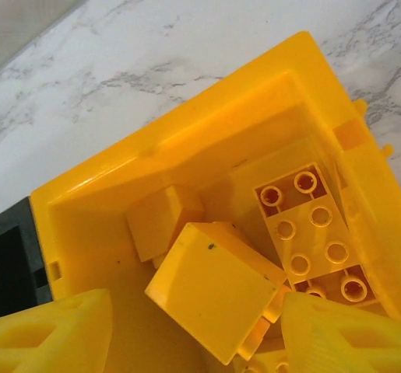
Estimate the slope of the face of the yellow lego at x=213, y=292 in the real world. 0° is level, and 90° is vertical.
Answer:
9 degrees
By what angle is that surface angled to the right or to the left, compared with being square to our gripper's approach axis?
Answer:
to the left by 17 degrees
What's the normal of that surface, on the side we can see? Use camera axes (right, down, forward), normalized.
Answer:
[-0.25, -0.08, -0.96]
